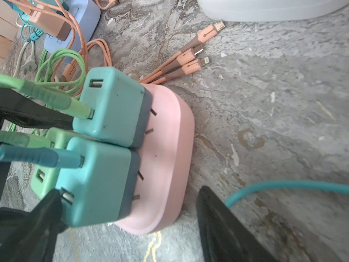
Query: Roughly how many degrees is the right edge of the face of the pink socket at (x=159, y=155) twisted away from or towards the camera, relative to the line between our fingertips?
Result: towards by 32 degrees
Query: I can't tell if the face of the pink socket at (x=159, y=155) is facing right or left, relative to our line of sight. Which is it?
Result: left
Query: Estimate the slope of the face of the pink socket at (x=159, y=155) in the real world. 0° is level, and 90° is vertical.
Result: 8 degrees
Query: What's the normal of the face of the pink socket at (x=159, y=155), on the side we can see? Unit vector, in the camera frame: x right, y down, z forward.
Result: x=-0.30, y=-0.15, z=-0.94
